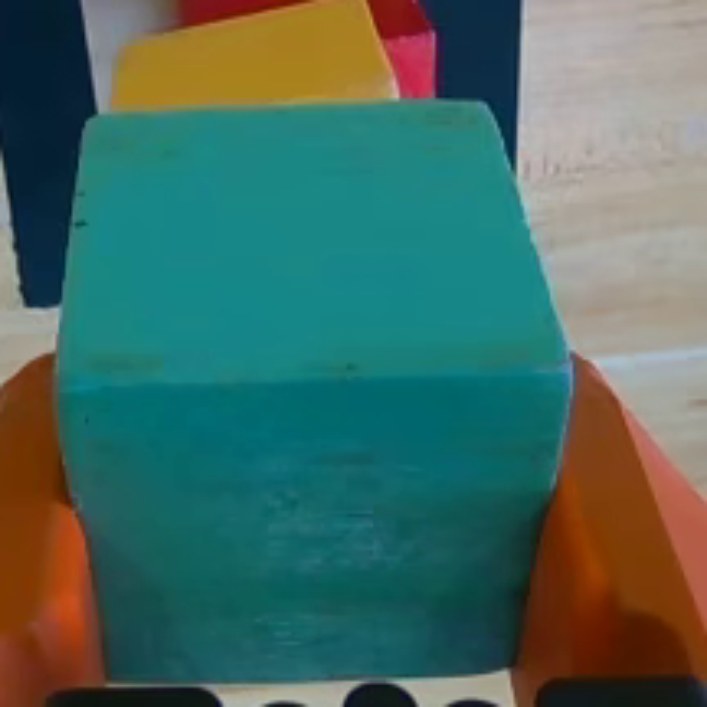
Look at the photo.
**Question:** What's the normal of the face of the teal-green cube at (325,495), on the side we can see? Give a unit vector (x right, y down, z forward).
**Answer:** [0.08, 0.62, -0.78]

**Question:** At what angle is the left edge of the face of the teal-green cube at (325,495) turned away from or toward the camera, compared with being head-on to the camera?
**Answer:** toward by 5°

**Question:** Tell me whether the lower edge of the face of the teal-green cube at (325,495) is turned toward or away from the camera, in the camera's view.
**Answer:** away

